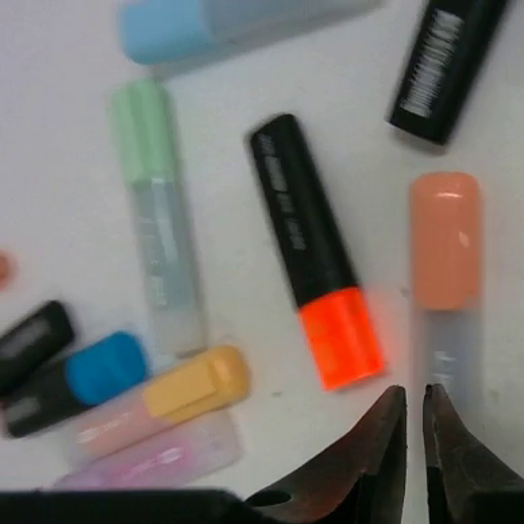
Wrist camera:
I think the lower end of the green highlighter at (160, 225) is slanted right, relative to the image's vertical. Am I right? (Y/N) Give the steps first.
Ends: lower (184, 356); upper (133, 78)
Result: Y
